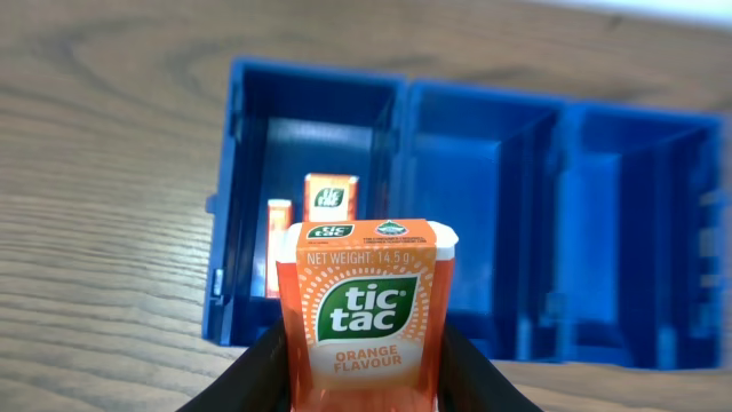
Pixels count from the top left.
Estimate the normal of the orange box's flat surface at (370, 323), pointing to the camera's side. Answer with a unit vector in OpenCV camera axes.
[0.05, 0.29, -0.96]

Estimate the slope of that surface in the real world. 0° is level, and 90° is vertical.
23°

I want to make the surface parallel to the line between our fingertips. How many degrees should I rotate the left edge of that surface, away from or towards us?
Turn it away from us by 5°

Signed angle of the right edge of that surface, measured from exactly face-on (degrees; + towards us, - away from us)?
-4

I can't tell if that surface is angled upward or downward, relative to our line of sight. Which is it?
Down

